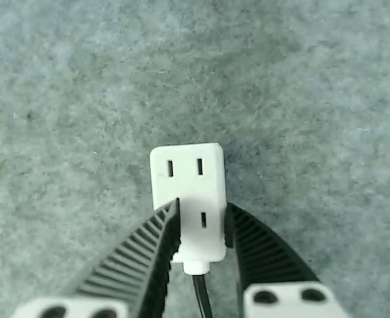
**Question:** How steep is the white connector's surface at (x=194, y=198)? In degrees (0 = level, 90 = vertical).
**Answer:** 8 degrees

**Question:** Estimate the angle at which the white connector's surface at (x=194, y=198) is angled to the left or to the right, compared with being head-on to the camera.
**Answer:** 11 degrees left

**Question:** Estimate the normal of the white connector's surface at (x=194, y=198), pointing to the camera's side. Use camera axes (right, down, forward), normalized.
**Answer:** [-0.19, 0.03, -0.98]

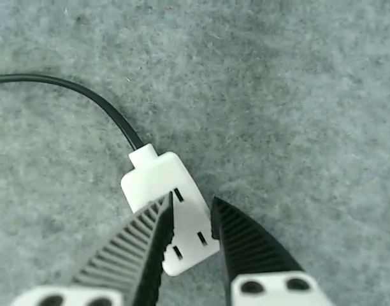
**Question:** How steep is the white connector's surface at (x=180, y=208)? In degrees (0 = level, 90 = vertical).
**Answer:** 5 degrees

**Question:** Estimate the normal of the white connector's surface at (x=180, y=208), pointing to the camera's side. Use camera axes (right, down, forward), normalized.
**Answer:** [0.05, -0.01, -1.00]

